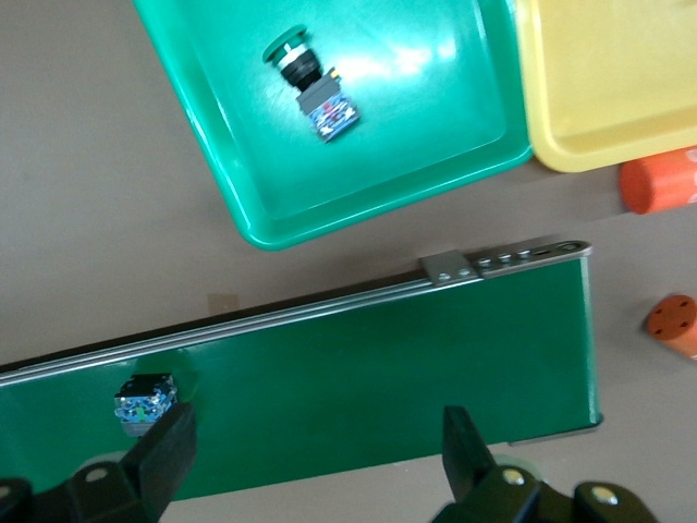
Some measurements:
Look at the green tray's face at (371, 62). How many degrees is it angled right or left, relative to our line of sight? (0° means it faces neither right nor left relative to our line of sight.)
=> 0 deg.
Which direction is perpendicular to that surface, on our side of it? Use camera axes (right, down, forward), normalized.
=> x=-0.04, y=0.31, z=-0.95
